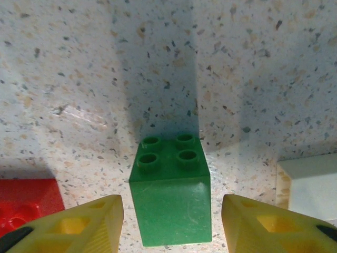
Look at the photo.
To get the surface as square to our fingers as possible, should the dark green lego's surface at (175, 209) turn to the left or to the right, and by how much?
turn it left by 1°
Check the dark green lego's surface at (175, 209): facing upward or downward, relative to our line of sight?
down
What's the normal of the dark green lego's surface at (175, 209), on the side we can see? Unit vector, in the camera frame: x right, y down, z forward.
(0.00, 0.41, -0.91)
